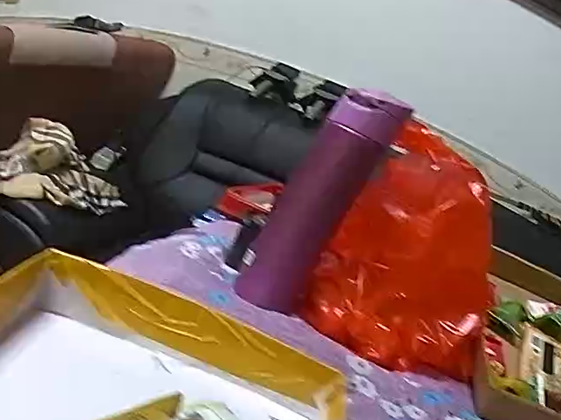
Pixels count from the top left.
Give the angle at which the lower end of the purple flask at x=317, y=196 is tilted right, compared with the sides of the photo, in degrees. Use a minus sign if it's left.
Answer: -31
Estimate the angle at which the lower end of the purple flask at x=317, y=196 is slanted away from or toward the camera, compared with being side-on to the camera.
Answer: away by 2 deg
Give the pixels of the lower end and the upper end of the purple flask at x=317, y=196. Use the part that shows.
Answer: x=257, y=305 and x=386, y=93
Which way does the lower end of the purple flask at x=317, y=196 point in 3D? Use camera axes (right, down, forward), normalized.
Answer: [-0.45, 0.89, 0.09]
